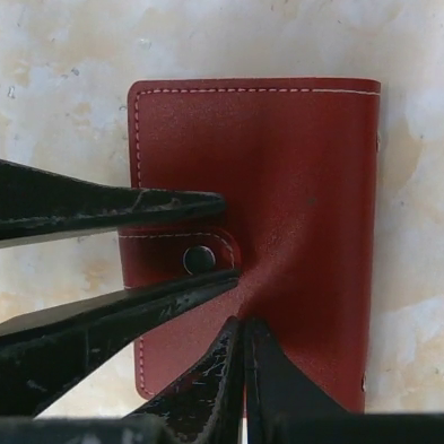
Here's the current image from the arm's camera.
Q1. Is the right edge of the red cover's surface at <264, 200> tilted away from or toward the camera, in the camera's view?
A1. toward

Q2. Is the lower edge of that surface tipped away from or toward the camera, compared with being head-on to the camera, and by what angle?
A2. 4° away

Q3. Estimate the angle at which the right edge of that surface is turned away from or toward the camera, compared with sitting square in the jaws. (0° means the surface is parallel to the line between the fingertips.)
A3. 15° toward

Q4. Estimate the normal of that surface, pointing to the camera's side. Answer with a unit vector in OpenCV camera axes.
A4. (-0.33, 0.12, -0.94)

